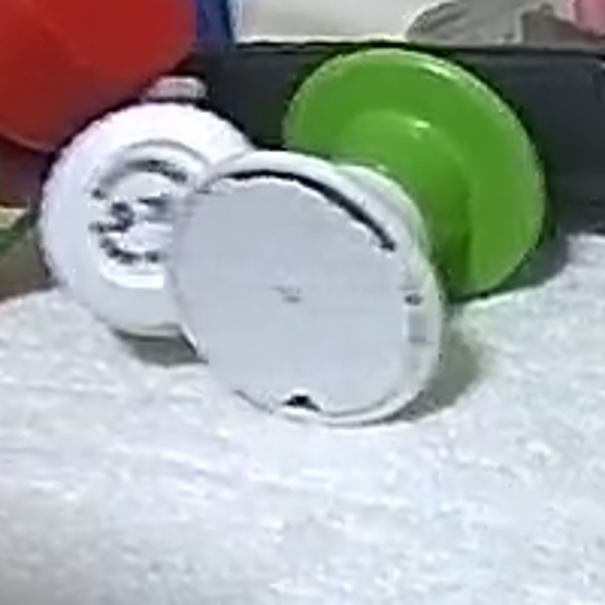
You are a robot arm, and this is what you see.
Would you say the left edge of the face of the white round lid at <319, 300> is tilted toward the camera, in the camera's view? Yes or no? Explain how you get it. Normal (right, down, forward): [-0.46, 0.47, -0.75]
Result: No.
